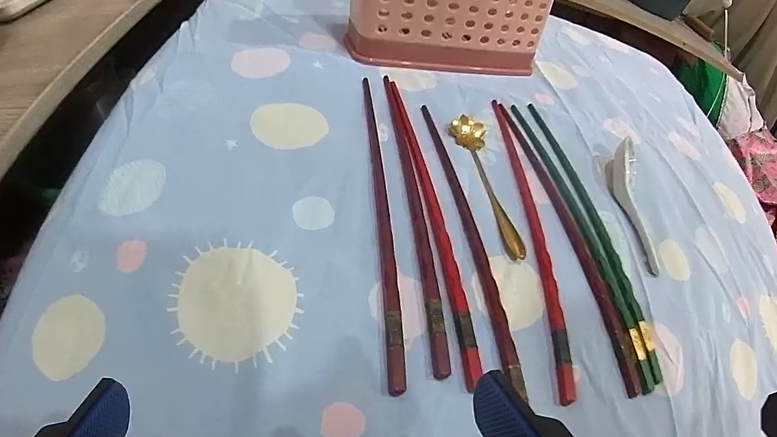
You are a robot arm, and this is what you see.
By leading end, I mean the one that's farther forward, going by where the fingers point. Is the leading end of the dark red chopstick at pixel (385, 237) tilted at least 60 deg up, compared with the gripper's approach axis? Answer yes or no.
No.
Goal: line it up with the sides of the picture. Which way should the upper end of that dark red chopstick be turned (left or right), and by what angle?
Turn it right by 6 deg.
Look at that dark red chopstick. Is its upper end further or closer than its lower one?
Further.
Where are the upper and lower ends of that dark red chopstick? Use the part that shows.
(364, 78) and (397, 396)
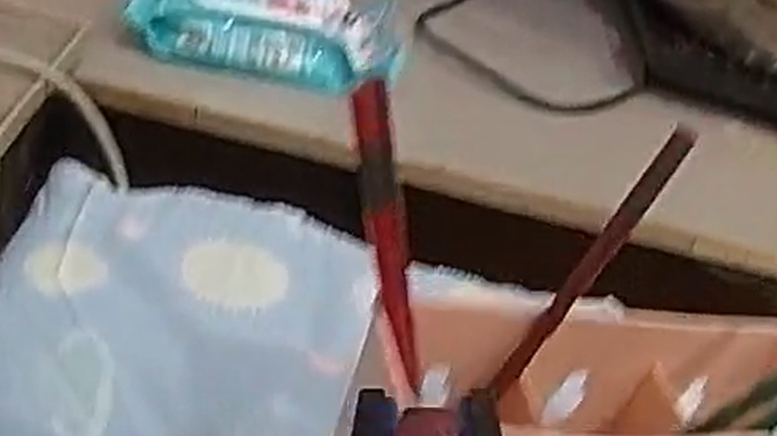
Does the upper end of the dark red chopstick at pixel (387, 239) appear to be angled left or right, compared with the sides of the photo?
Left.
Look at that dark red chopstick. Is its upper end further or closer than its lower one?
Closer.
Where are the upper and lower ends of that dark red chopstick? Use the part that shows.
(364, 81) and (412, 397)
